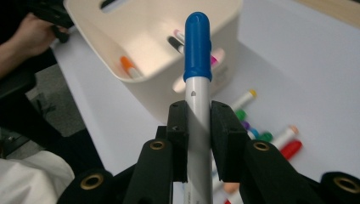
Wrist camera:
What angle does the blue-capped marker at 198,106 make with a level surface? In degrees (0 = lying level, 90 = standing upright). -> 10°
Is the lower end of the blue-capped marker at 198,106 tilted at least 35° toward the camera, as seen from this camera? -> no
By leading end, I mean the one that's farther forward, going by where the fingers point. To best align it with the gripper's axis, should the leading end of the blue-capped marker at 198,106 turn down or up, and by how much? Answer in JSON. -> {"turn": "down", "degrees": 54}
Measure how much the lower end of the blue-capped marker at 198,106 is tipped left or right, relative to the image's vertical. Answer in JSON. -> {"direction": "right", "degrees": 1}
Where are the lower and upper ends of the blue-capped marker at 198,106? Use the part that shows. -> 199,203 and 197,12
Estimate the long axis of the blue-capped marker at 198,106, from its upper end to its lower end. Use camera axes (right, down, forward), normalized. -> (-0.02, 0.95, -0.30)
